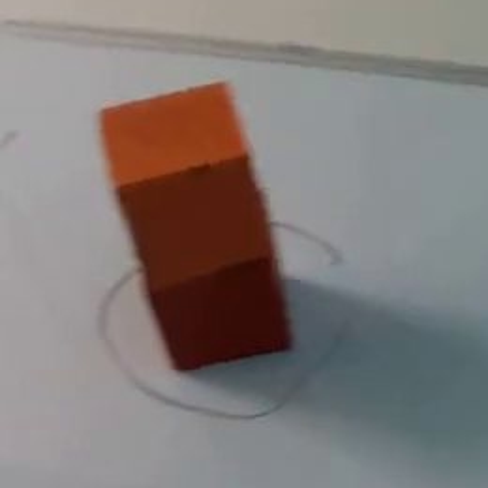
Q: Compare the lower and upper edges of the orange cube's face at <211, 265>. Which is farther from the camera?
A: the lower edge
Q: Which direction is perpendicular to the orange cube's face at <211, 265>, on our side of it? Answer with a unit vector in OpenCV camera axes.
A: [0.17, 0.64, -0.75]
